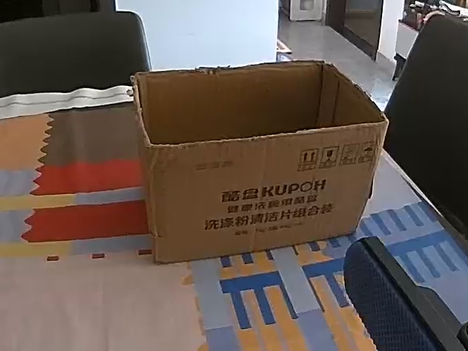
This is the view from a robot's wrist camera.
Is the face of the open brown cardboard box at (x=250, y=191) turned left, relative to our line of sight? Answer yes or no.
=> no
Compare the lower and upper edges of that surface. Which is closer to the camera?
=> upper
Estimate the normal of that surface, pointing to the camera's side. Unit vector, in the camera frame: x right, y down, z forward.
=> x=0.23, y=0.62, z=-0.75
